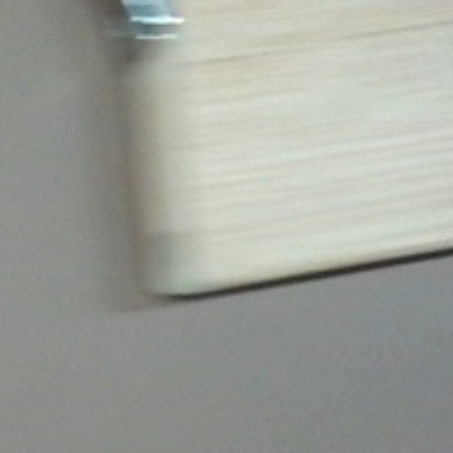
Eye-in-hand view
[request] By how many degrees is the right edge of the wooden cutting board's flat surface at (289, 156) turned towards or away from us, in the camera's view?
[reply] Away by 35 degrees
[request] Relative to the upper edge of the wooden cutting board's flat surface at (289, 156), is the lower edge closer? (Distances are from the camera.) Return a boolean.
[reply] True
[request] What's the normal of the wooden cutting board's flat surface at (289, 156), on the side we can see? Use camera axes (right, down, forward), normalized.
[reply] x=0.54, y=-0.11, z=-0.83
